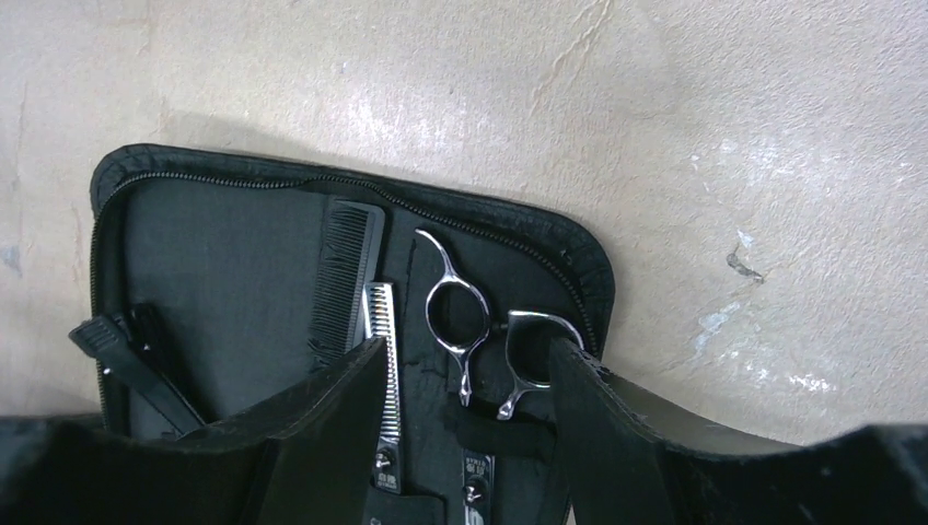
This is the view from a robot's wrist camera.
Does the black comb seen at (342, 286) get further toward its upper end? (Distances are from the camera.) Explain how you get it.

Ends: upper (364, 203); lower (320, 373)
Axis, lower to upper (right, down, forward): [0.31, -0.91, -0.28]
Result: no

